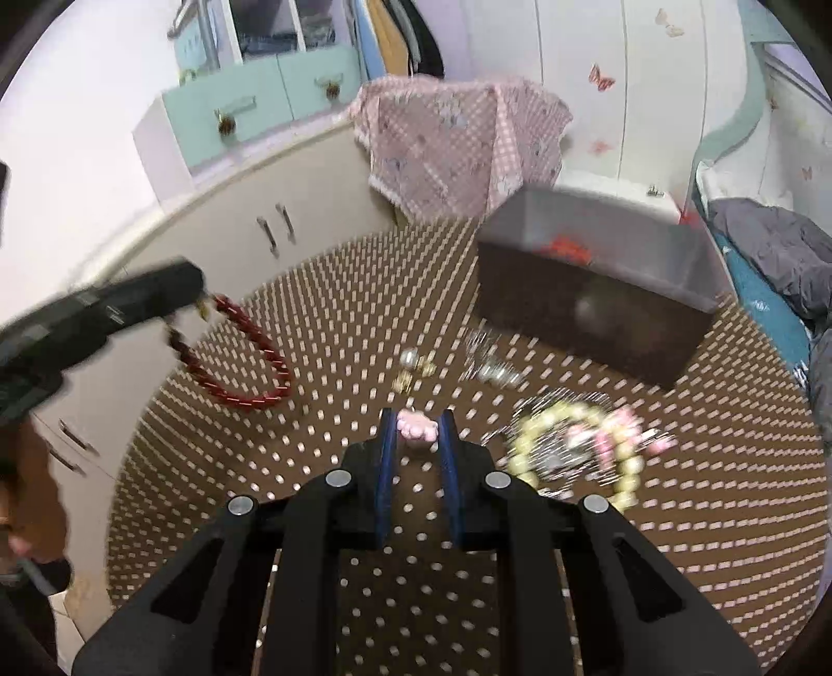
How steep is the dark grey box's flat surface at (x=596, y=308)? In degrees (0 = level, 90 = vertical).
90°
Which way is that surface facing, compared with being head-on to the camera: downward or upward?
Down
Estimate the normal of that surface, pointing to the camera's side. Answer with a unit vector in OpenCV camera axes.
[-0.57, 0.66, -0.49]
